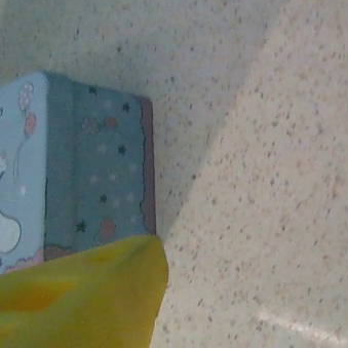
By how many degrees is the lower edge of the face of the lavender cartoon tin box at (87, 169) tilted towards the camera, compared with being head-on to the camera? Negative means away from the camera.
10
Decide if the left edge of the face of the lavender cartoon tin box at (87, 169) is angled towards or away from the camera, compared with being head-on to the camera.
towards the camera
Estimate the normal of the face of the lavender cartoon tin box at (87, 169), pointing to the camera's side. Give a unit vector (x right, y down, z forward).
x=0.70, y=-0.14, z=-0.70
